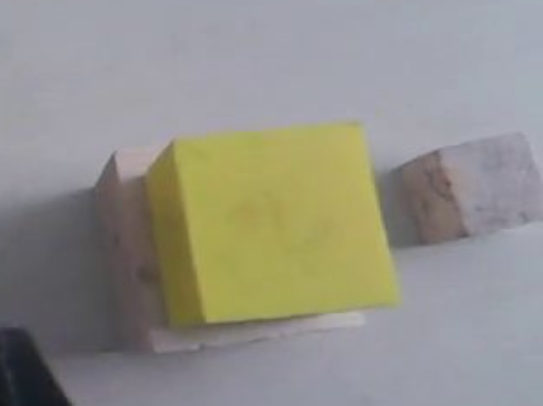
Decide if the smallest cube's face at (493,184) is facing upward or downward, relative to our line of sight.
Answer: upward
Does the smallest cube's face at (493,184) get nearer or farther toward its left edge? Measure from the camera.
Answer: nearer
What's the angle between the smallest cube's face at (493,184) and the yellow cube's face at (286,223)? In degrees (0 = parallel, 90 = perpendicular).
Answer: 2 deg
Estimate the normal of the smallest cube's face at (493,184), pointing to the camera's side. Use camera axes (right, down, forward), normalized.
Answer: x=0.28, y=-0.16, z=-0.95
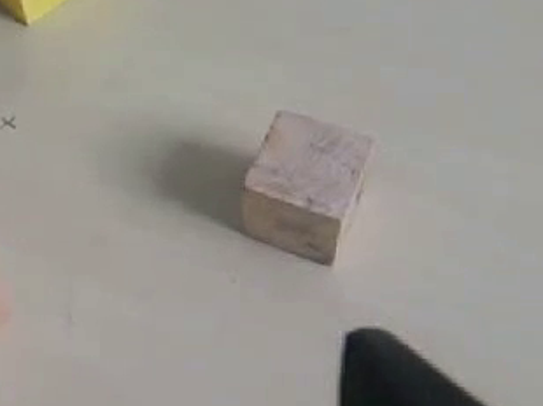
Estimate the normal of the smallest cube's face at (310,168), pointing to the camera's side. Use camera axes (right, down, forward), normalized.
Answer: x=0.01, y=-0.50, z=-0.87
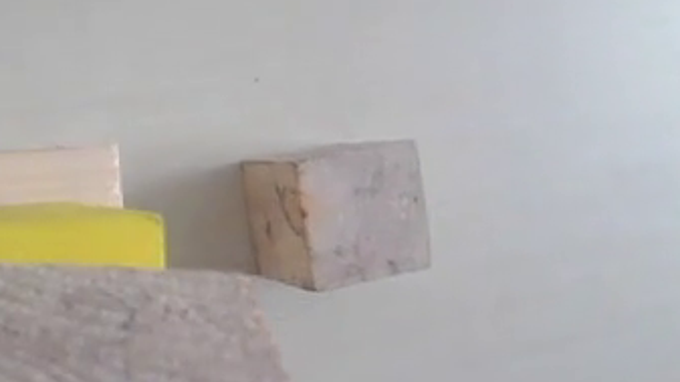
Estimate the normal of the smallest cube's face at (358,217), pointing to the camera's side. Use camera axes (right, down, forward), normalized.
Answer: x=0.47, y=0.02, z=-0.88
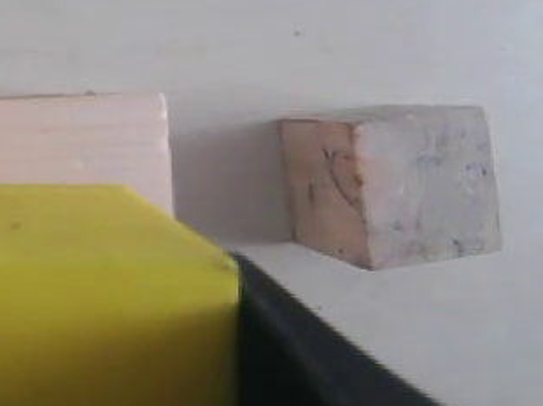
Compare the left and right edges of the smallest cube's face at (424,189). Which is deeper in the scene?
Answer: the right edge
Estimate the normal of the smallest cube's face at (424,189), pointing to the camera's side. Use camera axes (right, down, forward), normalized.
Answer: x=0.45, y=0.09, z=-0.89
